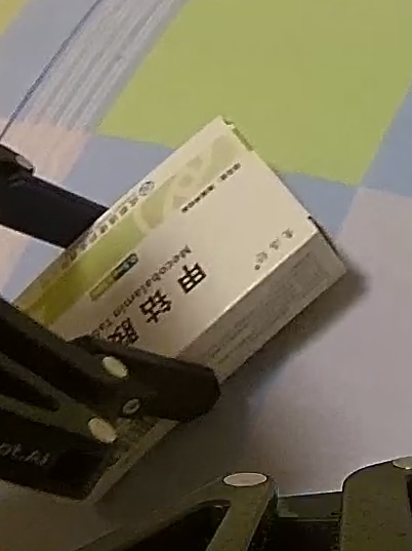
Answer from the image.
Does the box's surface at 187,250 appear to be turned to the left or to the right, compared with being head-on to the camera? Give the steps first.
Normal (right, down, forward): (-0.48, -0.45, -0.75)
Result: Left.

